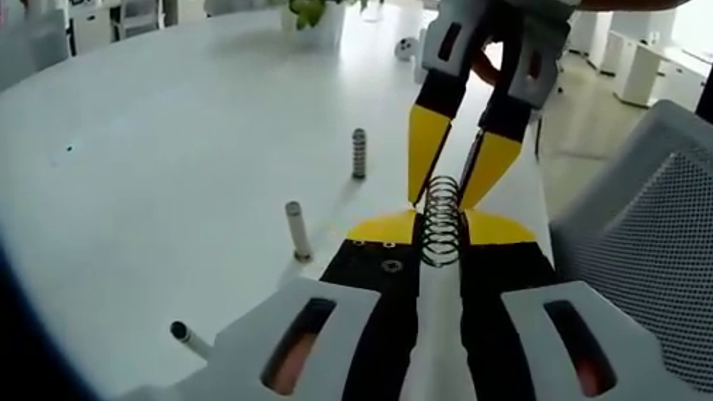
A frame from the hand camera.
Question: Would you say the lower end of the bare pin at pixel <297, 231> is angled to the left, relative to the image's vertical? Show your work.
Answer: Ends: lower <305, 262>; upper <291, 201>
Result: no

